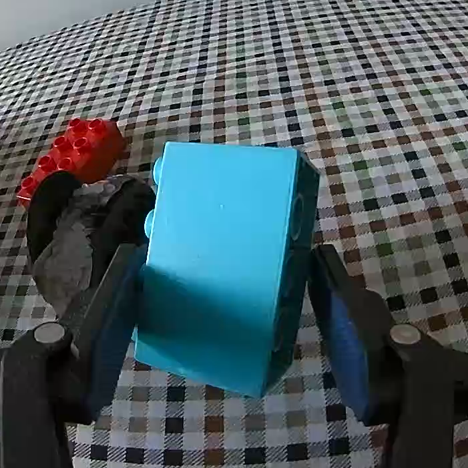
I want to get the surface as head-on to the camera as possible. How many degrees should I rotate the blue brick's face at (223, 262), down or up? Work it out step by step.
Normal (right, down, forward): (-0.34, 0.01, -0.94)
Result: turn it 4 deg up
